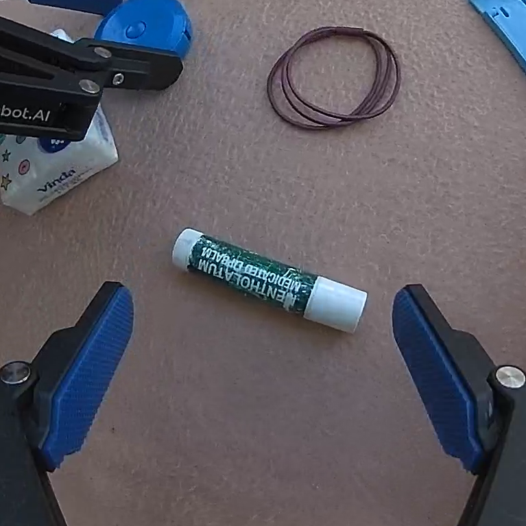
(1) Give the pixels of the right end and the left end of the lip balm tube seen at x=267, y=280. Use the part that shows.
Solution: x=361, y=316 and x=174, y=241
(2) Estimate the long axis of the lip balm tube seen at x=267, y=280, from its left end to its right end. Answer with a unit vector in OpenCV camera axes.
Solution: (0.91, 0.37, -0.18)
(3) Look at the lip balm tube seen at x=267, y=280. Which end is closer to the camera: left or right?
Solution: right
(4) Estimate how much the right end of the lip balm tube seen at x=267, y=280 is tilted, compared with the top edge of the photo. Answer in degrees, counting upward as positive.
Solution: -22
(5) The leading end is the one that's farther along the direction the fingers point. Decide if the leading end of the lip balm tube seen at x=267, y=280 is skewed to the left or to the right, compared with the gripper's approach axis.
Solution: left
